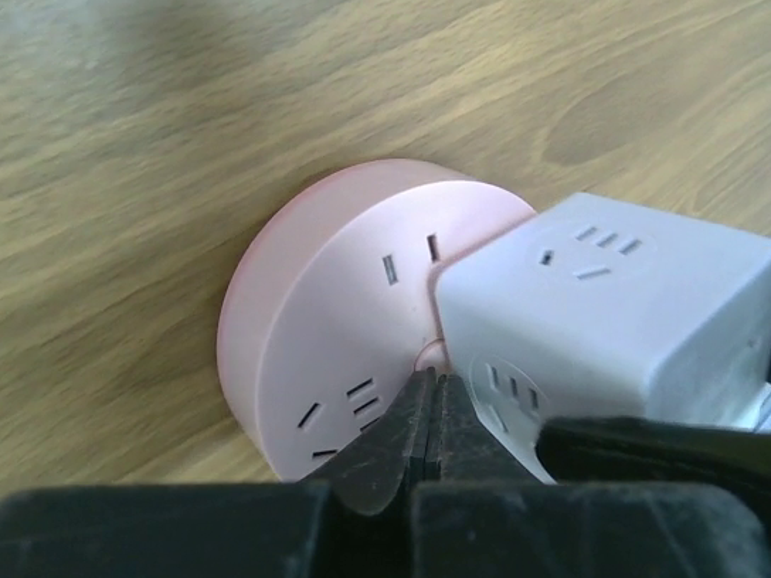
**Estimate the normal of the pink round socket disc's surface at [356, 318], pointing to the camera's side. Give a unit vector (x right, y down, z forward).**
[0.49, 0.30, -0.82]

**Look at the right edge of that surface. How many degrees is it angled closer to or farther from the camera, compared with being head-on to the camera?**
Farther by 29°.

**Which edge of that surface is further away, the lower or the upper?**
Lower.

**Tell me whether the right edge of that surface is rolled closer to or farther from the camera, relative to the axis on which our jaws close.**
Farther.

